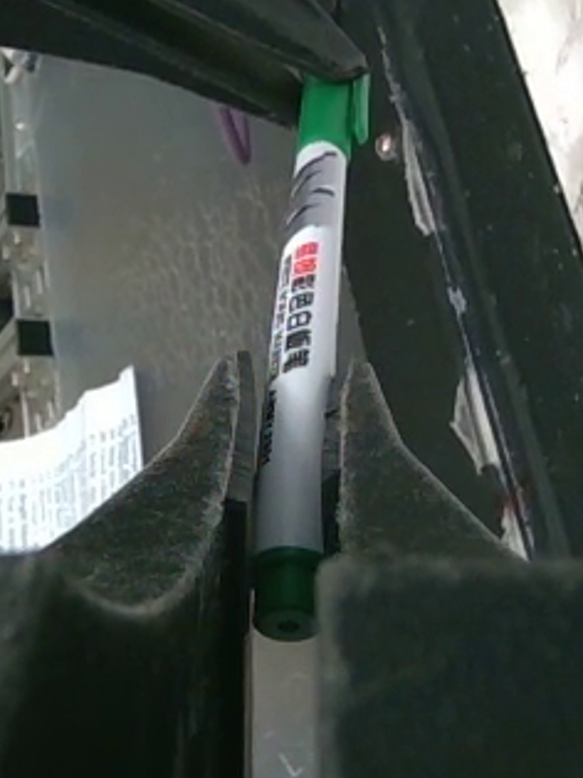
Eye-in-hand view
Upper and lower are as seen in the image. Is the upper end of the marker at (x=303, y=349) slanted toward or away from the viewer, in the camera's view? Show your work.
Ends: upper (x=326, y=74); lower (x=279, y=640)
Axis, lower to upper (right, down, forward): x=0.06, y=-0.67, z=0.74
Result: Away.
